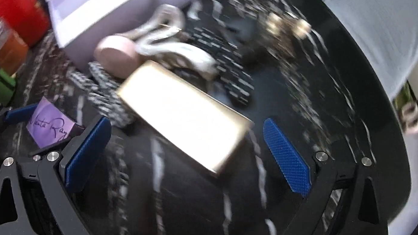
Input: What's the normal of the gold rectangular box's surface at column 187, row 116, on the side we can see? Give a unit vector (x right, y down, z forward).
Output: [-0.06, -0.35, -0.93]
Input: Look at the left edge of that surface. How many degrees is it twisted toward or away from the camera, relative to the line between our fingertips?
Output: 10 deg away
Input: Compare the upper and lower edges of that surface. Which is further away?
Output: upper
